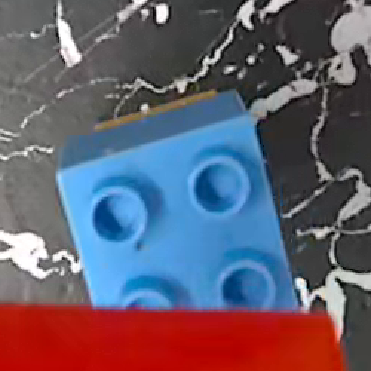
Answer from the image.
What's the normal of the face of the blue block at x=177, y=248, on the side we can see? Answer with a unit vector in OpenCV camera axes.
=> (0.08, 0.21, -0.97)
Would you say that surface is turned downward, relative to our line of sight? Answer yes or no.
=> yes
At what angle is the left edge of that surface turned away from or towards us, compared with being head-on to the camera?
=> 5° towards
